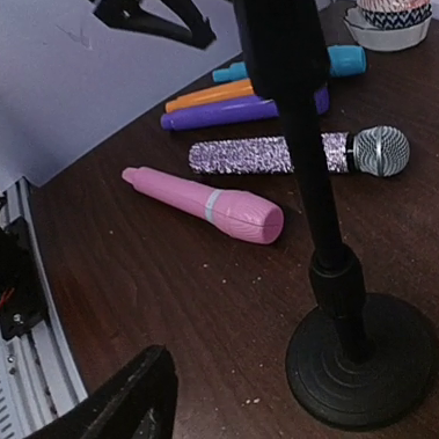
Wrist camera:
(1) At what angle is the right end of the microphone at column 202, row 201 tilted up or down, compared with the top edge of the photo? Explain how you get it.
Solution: Ends: right column 281, row 230; left column 123, row 170
Result: Down by 21 degrees
